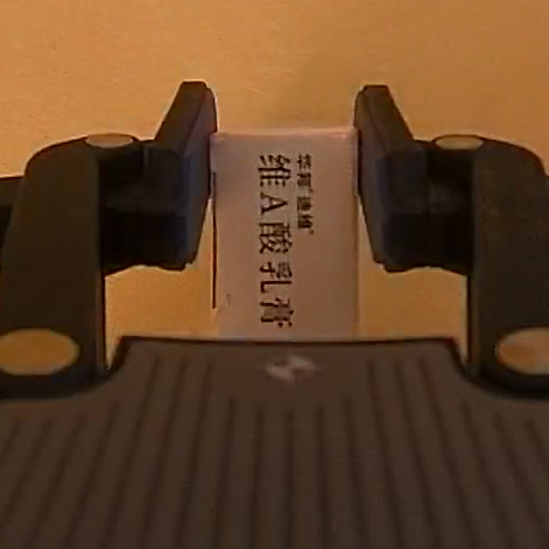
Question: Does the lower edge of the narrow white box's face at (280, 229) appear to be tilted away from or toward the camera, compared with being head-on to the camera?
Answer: Away.

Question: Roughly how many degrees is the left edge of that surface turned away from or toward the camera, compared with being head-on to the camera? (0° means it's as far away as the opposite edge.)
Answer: Away by 4 degrees.

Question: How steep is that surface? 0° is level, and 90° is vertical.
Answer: 26 degrees.

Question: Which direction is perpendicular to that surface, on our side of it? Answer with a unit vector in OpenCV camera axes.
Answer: [-0.08, 0.21, -0.97]

